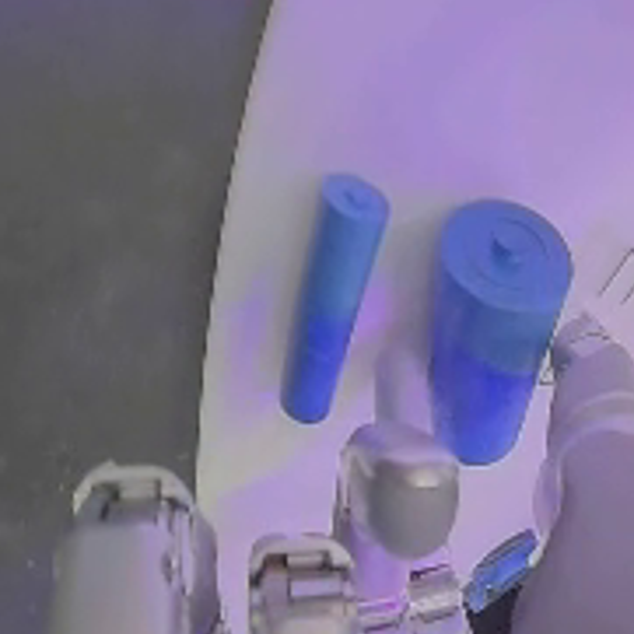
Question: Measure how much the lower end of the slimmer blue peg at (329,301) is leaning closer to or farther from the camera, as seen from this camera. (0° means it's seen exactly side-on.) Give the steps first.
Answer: Ends: lower (302,422); upper (362,179)
Axis, upper to lower (right, down, forward): [-0.21, 0.76, 0.62]
Result: Farther from the camera by 38°.

